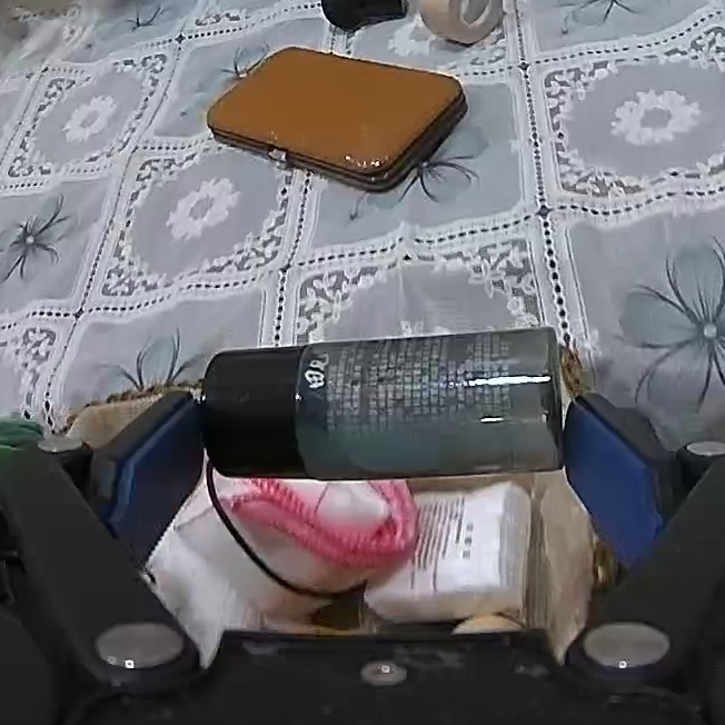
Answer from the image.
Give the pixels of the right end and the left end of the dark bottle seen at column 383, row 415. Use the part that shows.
column 563, row 397 and column 203, row 427
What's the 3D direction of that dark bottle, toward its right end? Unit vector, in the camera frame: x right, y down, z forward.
[0.97, -0.09, -0.22]
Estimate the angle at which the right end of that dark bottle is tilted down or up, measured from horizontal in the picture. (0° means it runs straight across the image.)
5° up
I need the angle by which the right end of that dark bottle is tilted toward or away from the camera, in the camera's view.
12° toward
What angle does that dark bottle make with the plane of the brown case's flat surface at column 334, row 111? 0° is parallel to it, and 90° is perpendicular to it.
6°
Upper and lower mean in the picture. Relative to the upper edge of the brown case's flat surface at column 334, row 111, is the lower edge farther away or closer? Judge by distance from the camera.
Closer
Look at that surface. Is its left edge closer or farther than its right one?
Farther
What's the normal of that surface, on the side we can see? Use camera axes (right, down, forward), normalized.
[-0.34, -0.56, -0.76]
